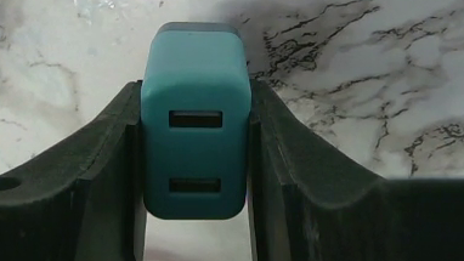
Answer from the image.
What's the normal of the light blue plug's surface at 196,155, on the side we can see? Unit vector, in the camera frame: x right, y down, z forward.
[0.04, 0.44, -0.90]
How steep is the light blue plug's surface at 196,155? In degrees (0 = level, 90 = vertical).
22°
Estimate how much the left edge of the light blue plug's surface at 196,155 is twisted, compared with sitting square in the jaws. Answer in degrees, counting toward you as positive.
1
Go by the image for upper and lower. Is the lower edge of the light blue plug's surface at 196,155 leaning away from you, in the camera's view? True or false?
true
